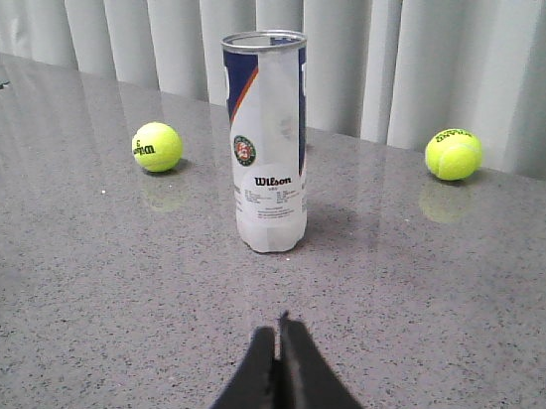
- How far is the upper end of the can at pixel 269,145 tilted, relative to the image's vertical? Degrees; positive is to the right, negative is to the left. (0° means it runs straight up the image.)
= -3
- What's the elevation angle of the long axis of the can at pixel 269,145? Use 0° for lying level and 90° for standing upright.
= 88°
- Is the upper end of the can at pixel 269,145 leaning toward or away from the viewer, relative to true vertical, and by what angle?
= 2° toward
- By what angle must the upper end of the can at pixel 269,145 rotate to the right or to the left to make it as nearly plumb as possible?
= turn it 1° right
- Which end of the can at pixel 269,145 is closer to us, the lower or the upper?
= upper
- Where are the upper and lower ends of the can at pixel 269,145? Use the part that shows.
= 263,30 and 275,251
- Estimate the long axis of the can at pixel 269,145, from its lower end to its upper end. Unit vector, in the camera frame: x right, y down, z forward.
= (-0.05, -0.86, -0.50)
